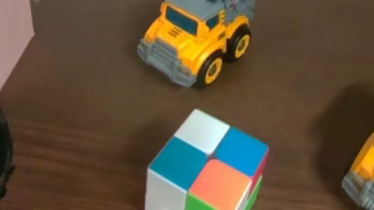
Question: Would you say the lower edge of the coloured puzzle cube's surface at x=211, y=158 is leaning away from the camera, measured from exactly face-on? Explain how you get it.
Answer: Normal (right, down, forward): x=0.08, y=-0.67, z=-0.74
Result: no

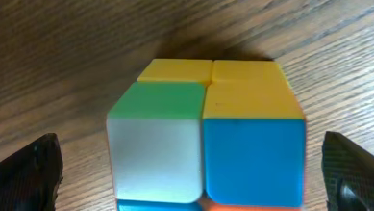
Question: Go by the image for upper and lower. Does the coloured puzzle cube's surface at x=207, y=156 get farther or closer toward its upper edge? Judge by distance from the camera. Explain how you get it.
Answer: Normal (right, down, forward): x=-0.12, y=0.40, z=-0.91
Result: closer

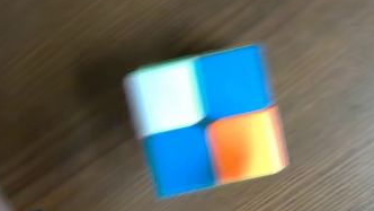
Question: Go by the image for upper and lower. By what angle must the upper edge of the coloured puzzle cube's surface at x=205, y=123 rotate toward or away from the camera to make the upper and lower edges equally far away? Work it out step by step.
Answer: Normal (right, down, forward): x=-0.11, y=0.08, z=-0.99
Result: turn it away from the camera by 7 degrees

